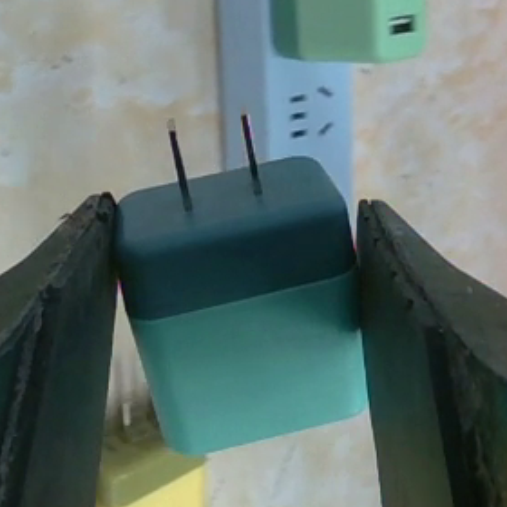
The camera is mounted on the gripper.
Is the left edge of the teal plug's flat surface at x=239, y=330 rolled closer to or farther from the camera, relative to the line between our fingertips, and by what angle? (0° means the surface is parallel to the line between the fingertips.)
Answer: 8 degrees closer to the camera
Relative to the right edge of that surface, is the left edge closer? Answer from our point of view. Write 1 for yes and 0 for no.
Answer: 1
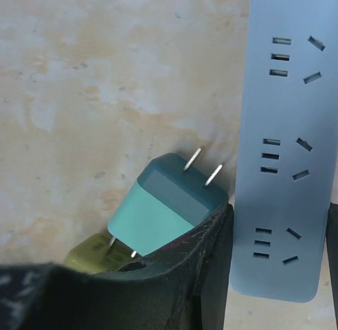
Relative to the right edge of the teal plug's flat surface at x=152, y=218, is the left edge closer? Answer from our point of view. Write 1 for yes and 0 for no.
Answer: 0
